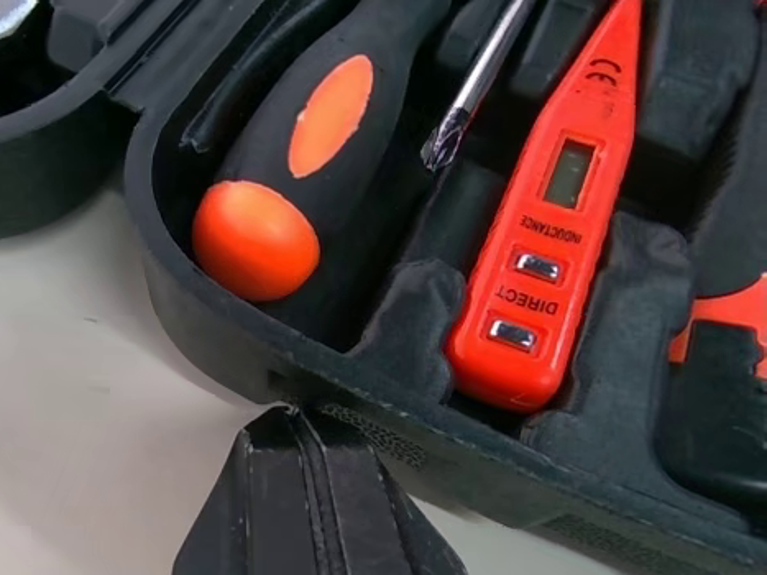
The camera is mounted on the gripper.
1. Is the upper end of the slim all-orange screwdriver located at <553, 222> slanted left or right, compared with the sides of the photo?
Right.
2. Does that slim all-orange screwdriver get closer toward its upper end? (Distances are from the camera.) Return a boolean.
False
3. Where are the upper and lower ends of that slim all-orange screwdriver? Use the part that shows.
<629, 0> and <492, 405>
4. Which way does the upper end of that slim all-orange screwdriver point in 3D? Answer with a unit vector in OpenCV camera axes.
[0.33, -0.77, 0.55]
